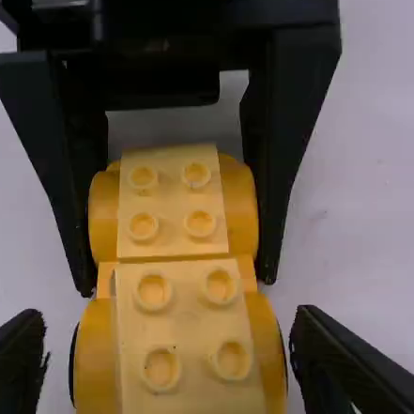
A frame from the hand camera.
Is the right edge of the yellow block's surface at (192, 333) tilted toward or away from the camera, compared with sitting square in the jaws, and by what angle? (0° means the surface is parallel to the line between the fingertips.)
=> 1° toward
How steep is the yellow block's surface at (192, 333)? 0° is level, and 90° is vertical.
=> 4°
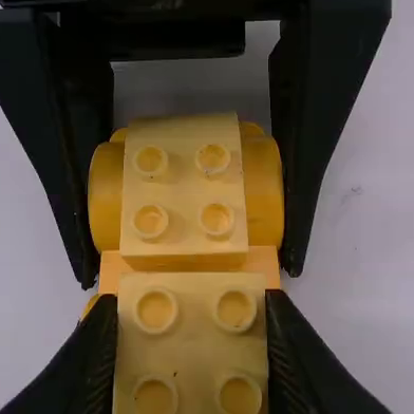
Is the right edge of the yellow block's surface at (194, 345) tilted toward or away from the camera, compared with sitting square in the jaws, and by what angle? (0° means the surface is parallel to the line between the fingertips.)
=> 1° away
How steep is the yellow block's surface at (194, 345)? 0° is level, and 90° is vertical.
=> 6°
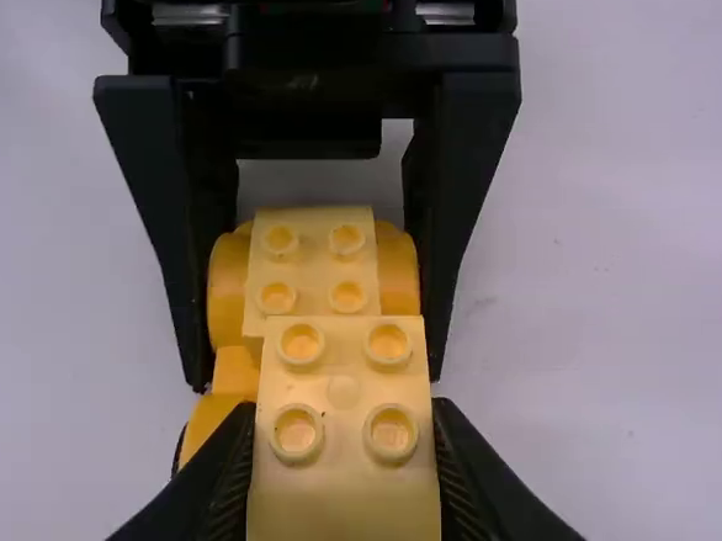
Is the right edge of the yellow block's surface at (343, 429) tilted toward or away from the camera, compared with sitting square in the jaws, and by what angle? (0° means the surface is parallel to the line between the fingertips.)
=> 2° away
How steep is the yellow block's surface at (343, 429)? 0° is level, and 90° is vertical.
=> 3°
